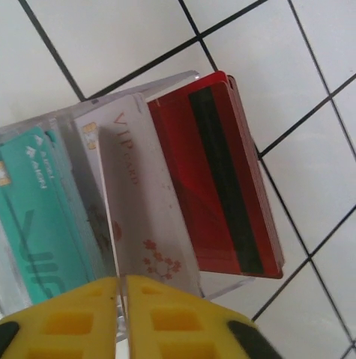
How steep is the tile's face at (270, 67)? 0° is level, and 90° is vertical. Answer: 0 degrees.
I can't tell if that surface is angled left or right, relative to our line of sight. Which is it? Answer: Right.
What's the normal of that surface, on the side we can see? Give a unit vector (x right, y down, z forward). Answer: x=0.54, y=-0.02, z=-0.84
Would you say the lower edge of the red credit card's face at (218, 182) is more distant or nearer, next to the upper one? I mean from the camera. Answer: More distant.
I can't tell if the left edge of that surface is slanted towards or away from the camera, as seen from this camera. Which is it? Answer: Away from the camera.
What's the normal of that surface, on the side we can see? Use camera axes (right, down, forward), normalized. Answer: x=-0.51, y=0.30, z=-0.80
